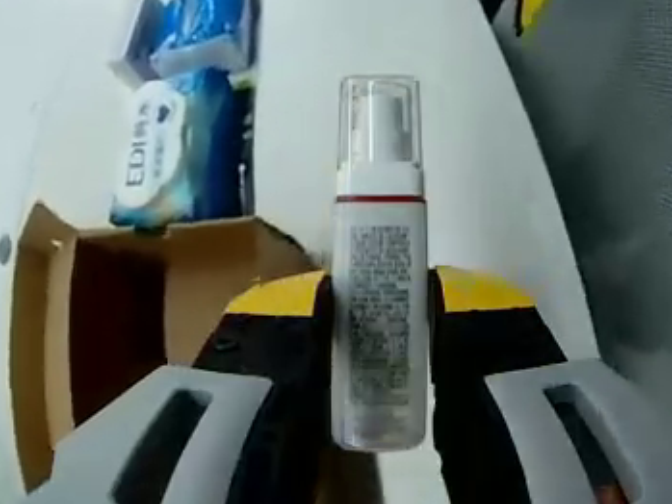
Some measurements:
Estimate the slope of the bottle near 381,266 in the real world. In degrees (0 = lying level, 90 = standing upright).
7 degrees
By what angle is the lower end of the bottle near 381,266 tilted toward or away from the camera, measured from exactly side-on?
3 degrees toward the camera
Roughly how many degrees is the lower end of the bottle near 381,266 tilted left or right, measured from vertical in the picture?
1 degree right
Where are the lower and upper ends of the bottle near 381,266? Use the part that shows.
383,451 and 377,77
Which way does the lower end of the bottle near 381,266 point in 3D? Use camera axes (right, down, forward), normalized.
(-0.01, 1.00, -0.08)
